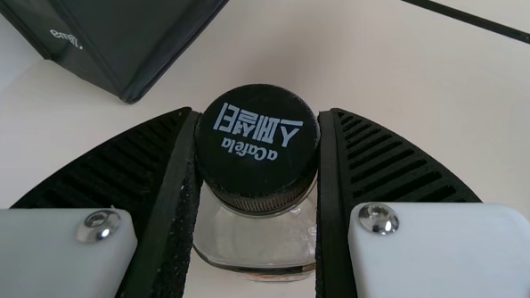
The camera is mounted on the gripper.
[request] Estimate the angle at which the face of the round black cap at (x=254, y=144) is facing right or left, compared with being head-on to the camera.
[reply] left by 7°
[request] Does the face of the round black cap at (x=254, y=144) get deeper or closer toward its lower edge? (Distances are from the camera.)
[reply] closer
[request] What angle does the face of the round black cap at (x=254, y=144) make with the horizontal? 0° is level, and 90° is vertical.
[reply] 2°
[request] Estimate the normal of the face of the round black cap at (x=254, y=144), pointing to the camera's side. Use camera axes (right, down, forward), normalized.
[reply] x=-0.08, y=-0.41, z=-0.91
